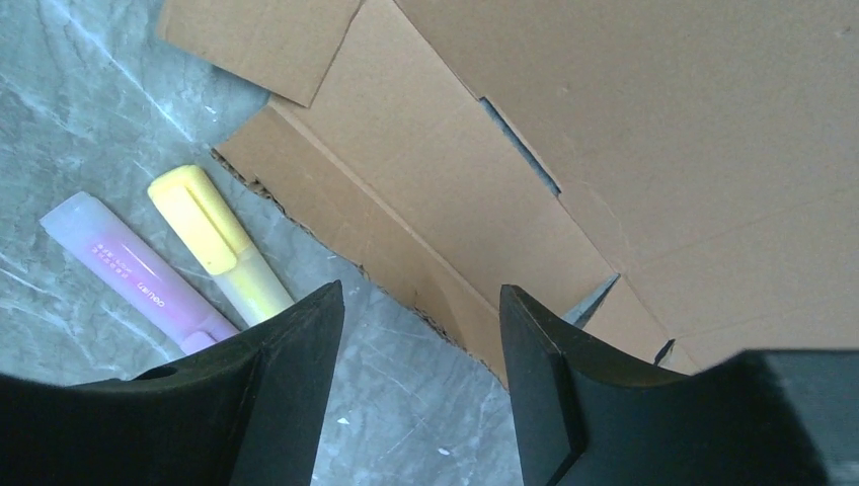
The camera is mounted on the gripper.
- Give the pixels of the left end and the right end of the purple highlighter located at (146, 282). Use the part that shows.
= (58, 205) and (221, 348)
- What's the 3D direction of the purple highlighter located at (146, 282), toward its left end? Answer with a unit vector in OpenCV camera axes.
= [-0.56, -0.74, -0.38]
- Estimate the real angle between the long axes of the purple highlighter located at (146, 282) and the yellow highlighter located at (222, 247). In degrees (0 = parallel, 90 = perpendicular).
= 12°
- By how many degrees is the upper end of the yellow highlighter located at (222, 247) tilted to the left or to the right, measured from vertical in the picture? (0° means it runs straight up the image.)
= 37° left
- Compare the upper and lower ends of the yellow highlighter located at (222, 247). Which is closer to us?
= upper
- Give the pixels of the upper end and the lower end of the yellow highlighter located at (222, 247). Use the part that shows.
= (167, 172) and (274, 316)
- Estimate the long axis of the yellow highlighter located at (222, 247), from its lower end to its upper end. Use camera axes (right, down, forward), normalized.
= [-0.38, -0.80, -0.47]
